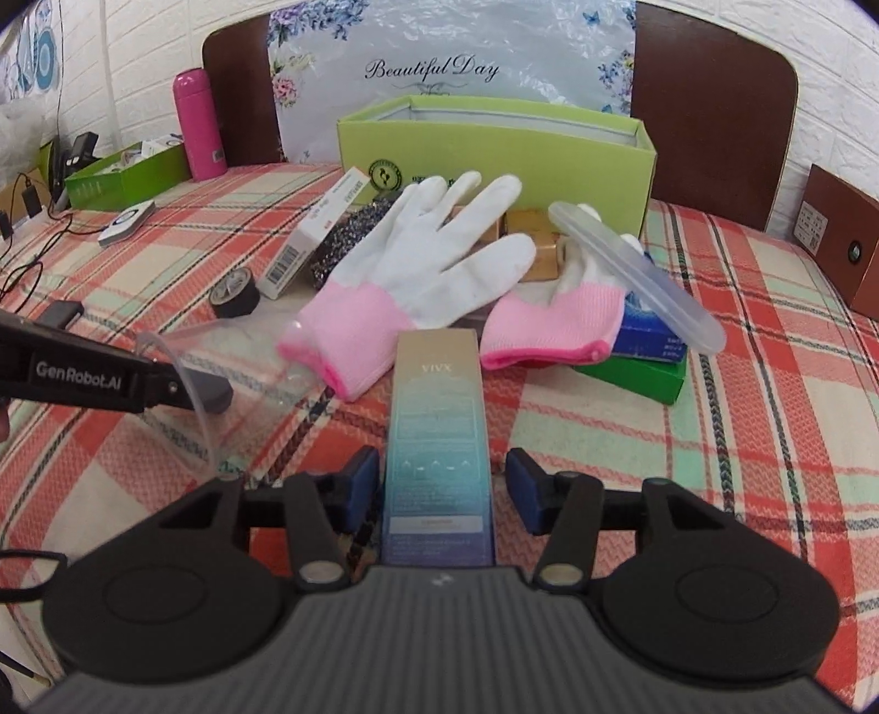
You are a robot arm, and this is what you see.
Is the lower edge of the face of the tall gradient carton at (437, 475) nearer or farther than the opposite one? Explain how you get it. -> Normal (right, down, forward): (-0.04, -0.71, -0.70)
Result: nearer
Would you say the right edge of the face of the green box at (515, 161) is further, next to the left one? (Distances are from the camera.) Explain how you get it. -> Normal (right, down, forward): (-0.37, 0.68, -0.64)
Result: no
